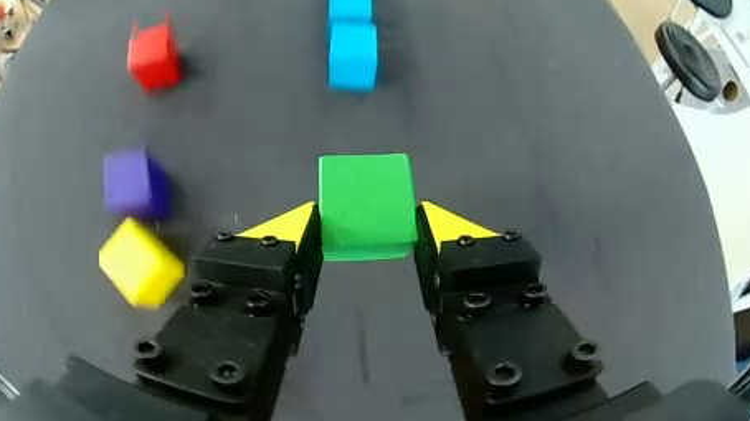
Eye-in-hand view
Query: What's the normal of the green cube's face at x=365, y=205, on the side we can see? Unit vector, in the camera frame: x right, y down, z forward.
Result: [0.04, -0.22, -0.98]
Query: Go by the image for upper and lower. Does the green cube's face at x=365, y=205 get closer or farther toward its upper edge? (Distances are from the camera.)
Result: farther
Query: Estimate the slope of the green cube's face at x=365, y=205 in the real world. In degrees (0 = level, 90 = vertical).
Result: 6 degrees
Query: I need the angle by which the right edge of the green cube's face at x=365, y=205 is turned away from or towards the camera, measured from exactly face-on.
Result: away from the camera by 1 degree
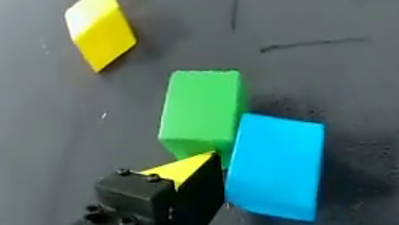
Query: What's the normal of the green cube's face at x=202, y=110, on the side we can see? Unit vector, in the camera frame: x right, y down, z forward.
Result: [-0.27, -0.48, -0.83]
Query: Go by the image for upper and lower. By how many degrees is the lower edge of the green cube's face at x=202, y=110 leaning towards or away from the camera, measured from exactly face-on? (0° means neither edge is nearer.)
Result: towards the camera by 30 degrees
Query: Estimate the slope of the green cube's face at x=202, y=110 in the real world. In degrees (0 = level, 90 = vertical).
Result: 2 degrees
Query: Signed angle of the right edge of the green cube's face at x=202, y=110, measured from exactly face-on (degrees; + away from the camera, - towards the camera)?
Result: -17
